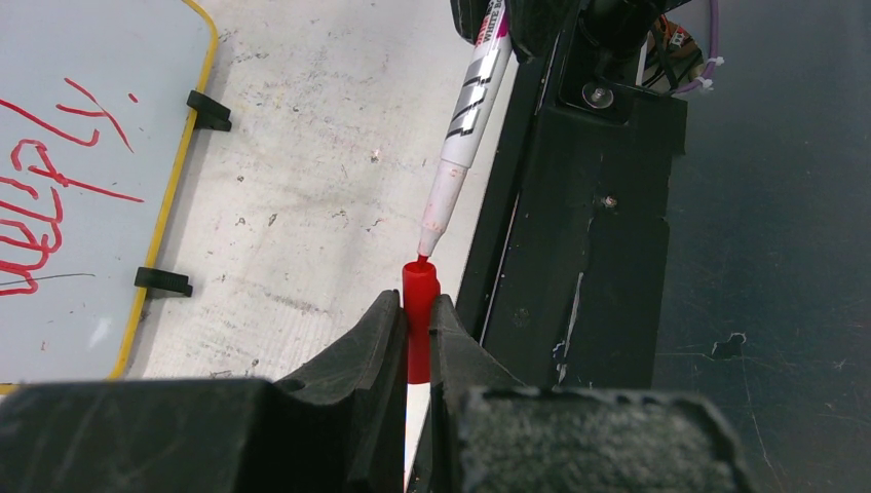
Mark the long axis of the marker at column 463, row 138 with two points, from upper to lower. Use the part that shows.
column 508, row 2 and column 423, row 256

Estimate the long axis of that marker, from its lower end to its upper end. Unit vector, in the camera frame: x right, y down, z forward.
[0.31, -0.92, -0.24]

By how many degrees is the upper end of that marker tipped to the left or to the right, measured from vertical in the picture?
19 deg to the right

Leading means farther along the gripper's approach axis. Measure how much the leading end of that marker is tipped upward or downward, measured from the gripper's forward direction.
55 deg upward

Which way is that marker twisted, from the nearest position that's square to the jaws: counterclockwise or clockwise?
clockwise

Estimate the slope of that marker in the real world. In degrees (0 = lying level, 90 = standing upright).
34 deg

